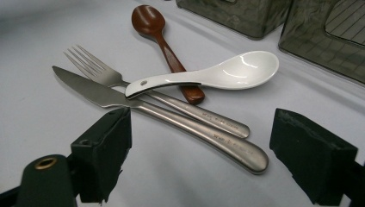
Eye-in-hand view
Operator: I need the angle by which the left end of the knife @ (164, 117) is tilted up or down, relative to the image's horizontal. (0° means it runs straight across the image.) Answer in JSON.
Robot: {"direction": "up", "degrees": 21}
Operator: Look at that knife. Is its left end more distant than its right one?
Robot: yep
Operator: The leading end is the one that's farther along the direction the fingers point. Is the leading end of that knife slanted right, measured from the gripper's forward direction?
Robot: nope
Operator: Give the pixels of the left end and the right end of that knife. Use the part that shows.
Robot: (49, 73) and (270, 157)
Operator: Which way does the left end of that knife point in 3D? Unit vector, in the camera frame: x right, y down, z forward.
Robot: x=-0.89, y=-0.30, z=0.34
